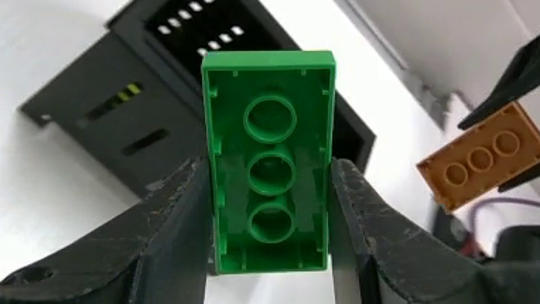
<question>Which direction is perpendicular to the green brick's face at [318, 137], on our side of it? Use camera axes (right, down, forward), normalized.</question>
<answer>[0.02, 0.54, -0.84]</answer>
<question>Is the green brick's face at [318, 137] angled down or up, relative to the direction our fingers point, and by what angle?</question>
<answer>23° up.</answer>
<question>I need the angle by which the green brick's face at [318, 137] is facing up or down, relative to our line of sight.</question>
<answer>31° down.</answer>
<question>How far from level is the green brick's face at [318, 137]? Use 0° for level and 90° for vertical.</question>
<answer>62°.</answer>
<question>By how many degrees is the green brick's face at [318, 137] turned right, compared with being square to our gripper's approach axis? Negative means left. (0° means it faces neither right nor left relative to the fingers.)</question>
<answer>3</answer>
